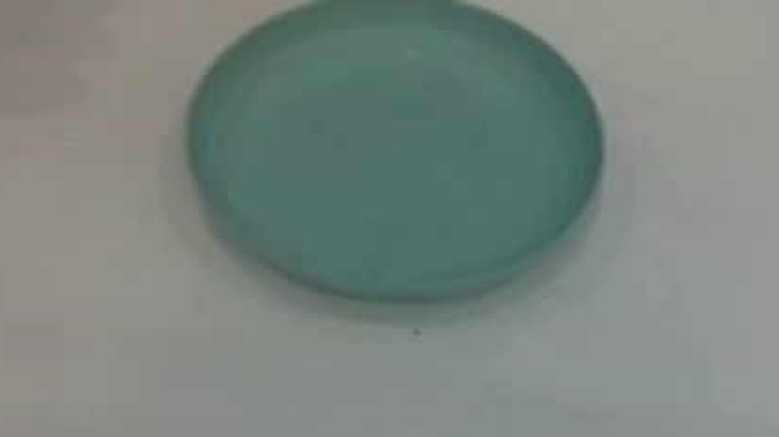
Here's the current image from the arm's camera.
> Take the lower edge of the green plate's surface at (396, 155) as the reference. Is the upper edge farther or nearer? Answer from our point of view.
farther
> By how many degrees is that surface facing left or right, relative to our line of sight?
1° right
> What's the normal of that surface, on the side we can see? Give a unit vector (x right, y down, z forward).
[0.01, -0.65, -0.76]
